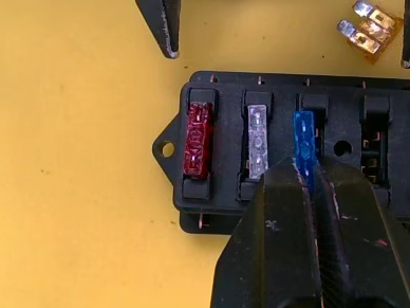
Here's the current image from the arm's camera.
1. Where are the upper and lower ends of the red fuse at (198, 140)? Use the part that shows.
(202, 102) and (194, 179)
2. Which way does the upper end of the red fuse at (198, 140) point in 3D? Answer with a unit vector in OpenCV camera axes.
(0.10, -0.99, 0.10)
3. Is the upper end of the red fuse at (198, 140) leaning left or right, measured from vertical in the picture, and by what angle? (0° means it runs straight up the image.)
right by 6°
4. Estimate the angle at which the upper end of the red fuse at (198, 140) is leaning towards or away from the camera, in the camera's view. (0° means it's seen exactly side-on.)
away by 7°
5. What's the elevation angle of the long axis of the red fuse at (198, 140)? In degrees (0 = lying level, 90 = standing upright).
1°
